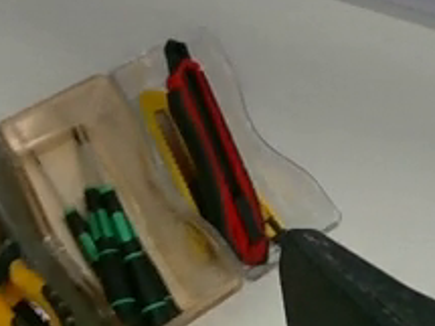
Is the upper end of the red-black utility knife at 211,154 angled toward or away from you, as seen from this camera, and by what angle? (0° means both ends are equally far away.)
0 degrees
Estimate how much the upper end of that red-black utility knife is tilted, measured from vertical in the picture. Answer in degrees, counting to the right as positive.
-21
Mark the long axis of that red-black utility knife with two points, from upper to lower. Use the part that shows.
168,41 and 253,268
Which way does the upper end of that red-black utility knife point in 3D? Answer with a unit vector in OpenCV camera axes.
[-0.35, -0.94, 0.00]
